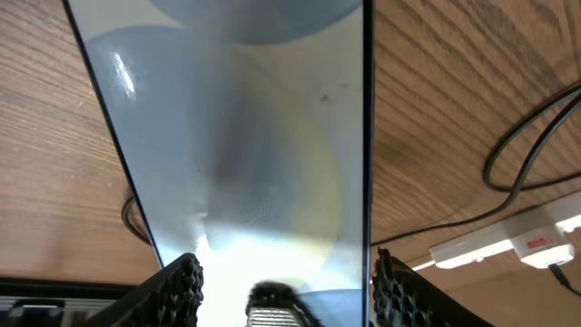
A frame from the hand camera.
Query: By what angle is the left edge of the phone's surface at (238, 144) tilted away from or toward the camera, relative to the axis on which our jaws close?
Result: 3 degrees away from the camera
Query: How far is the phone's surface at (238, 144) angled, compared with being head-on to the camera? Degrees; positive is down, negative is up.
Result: 22
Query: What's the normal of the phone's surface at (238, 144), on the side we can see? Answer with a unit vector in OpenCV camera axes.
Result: (-0.05, 0.43, -0.90)
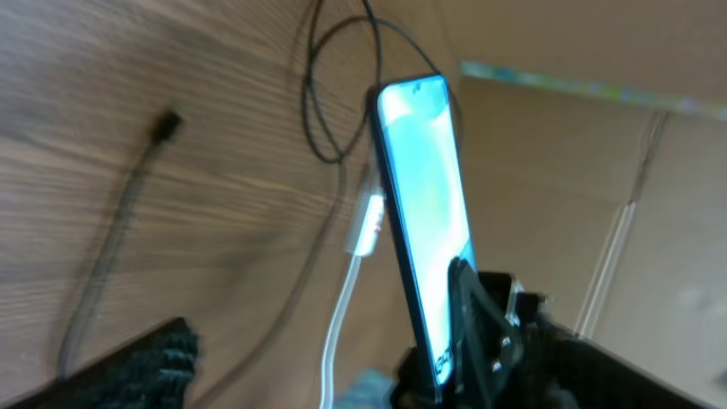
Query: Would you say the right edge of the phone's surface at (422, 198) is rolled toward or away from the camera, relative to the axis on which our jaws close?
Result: away from the camera
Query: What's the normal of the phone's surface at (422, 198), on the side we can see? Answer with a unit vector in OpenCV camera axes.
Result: (0.77, 0.02, -0.64)
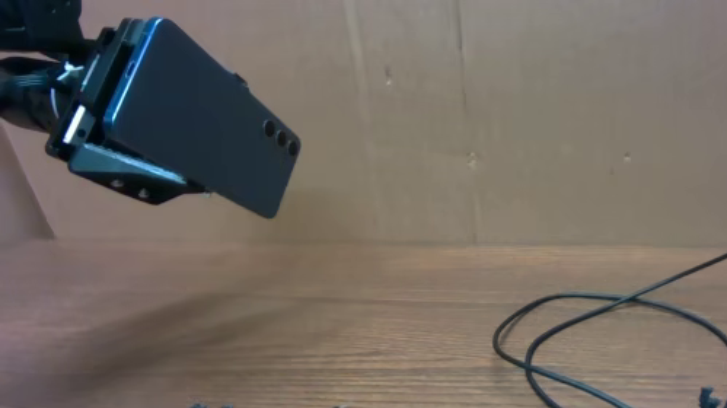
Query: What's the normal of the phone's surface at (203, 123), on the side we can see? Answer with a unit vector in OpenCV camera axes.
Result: (0.86, 0.16, -0.49)
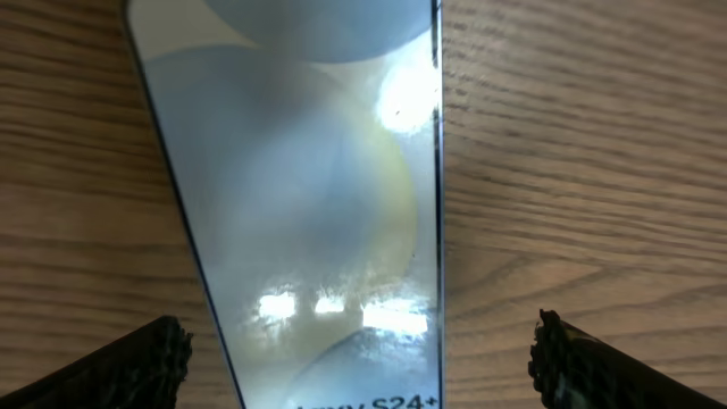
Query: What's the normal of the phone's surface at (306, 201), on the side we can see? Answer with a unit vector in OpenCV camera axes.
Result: (0.05, 0.39, -0.92)
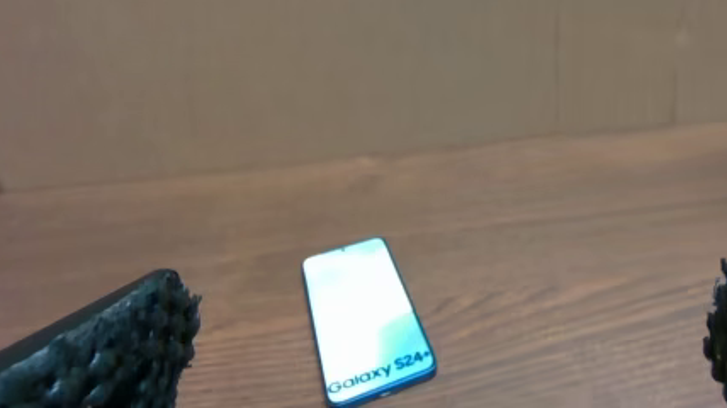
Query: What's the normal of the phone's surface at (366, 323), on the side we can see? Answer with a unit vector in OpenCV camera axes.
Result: (-0.17, -0.82, -0.54)
